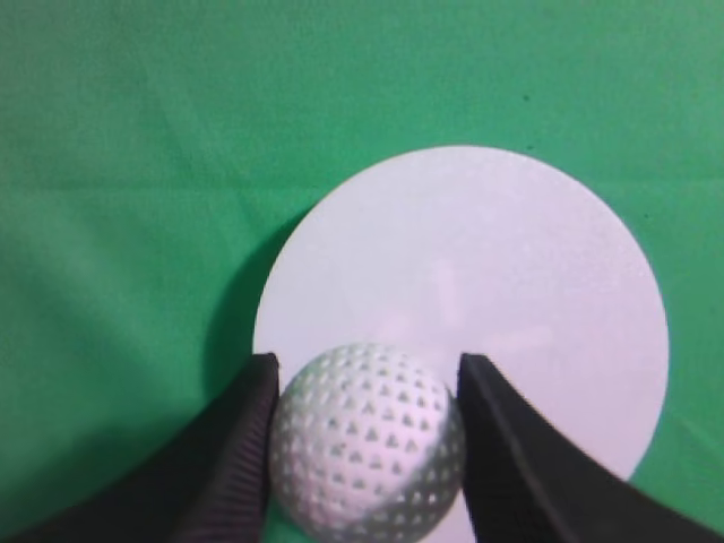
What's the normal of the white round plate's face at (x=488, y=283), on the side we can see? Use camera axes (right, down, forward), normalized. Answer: (-0.06, 0.04, -1.00)
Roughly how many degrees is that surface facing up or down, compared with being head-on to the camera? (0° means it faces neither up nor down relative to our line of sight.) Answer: down by 3 degrees
